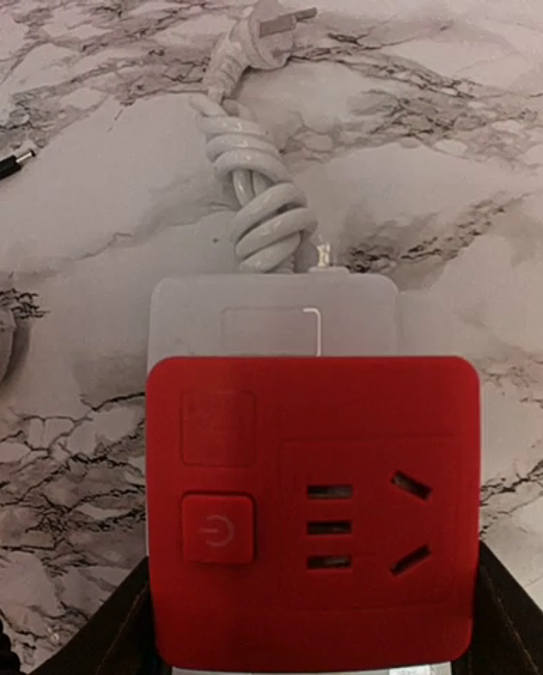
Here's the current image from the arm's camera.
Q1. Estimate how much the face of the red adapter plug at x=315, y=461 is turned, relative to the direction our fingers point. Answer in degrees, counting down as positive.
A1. -36

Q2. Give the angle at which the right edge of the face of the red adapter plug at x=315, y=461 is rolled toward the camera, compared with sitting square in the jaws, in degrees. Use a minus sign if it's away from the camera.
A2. -1

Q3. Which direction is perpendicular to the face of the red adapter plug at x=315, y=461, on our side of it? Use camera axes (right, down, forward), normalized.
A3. [-0.03, -0.16, -0.99]

